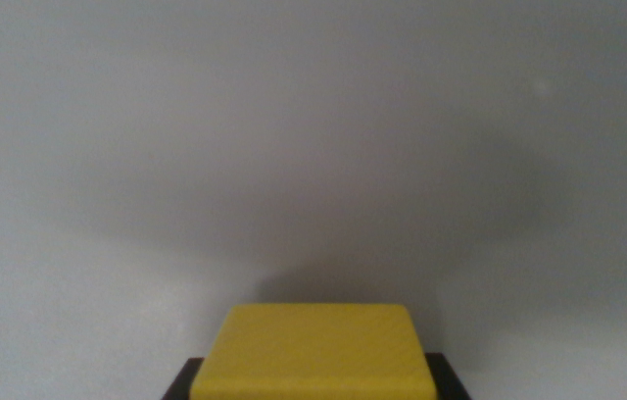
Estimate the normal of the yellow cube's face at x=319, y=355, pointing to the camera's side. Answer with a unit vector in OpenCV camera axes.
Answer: x=-0.01, y=-0.96, z=-0.28
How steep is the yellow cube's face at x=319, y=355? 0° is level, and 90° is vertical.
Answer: 82°
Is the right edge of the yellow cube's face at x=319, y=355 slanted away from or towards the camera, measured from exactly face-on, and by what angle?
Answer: 0°
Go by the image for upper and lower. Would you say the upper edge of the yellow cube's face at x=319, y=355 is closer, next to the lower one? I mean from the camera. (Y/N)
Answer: N
